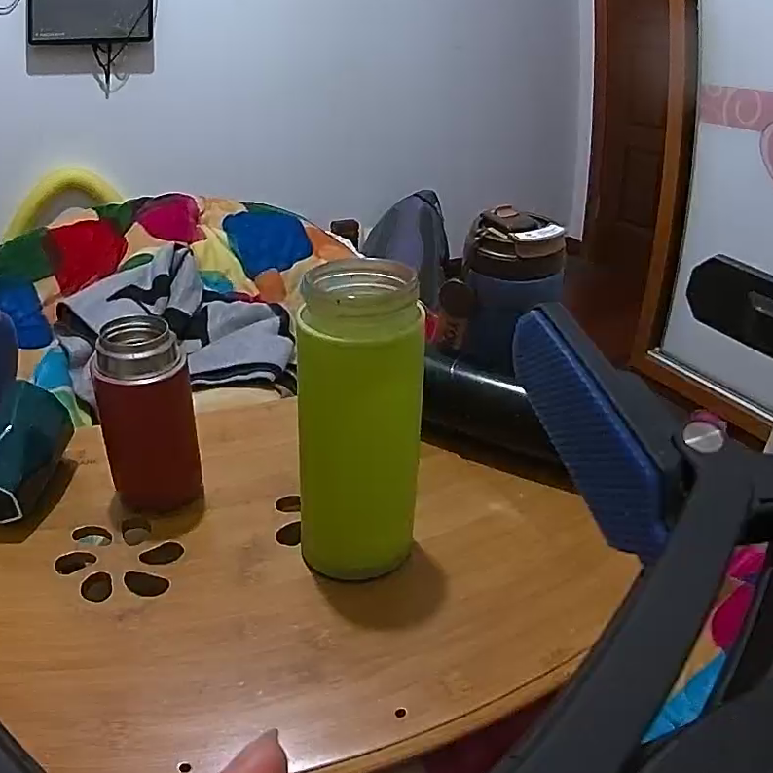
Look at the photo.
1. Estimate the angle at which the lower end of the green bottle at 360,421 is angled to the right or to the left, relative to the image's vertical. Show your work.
Ends: lower 353,581; upper 362,259
Result: 2 degrees to the left
